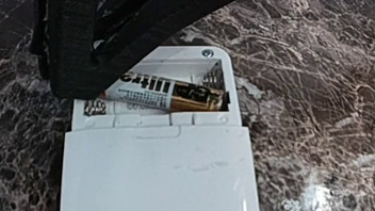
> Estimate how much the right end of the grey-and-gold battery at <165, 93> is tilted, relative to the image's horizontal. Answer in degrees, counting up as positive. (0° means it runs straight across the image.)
-8
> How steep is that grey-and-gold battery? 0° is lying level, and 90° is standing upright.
6 degrees
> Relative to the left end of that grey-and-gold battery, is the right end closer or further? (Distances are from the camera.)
Closer
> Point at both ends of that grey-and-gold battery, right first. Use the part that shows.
<226, 103> and <102, 85>
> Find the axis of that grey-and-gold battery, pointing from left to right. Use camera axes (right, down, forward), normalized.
(0.98, 0.16, -0.11)
